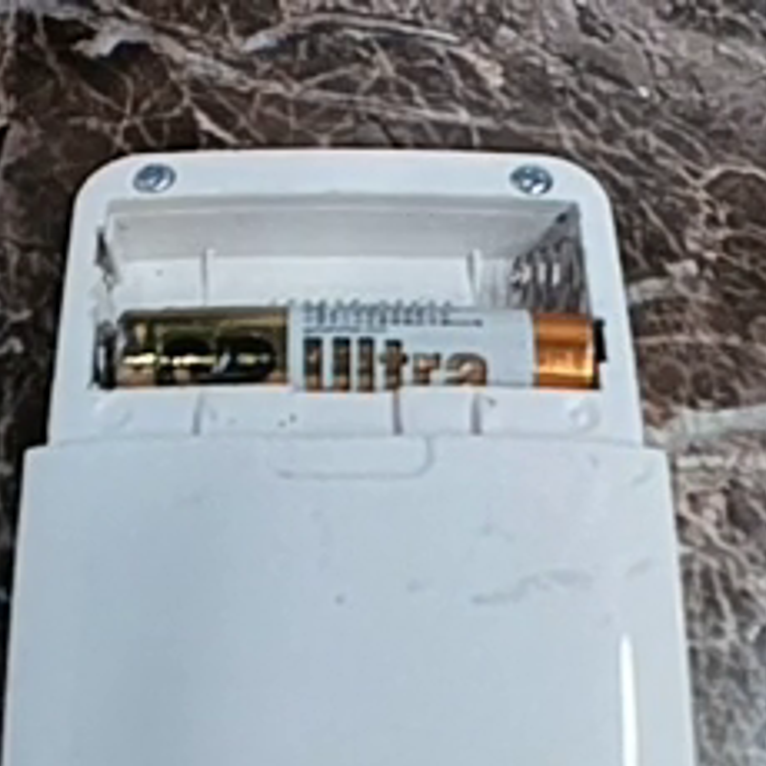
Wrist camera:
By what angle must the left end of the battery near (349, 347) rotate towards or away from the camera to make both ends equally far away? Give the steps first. Ends: left (101, 355); right (598, 353)
Axis, right to left (right, down, forward): x=-1.00, y=0.00, z=0.02
Result: turn it 3° towards the camera
